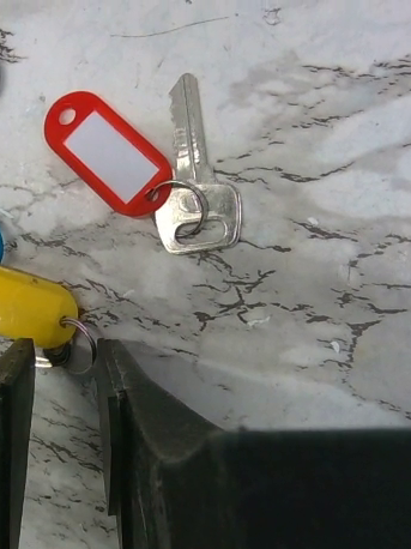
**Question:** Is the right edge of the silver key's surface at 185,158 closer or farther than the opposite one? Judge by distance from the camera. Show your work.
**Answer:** Normal (right, down, forward): [-0.13, -0.03, -0.99]
Result: Closer

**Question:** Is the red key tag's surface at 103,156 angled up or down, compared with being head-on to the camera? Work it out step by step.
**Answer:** Normal (right, down, forward): [-0.03, -0.12, -0.99]
Result: Up

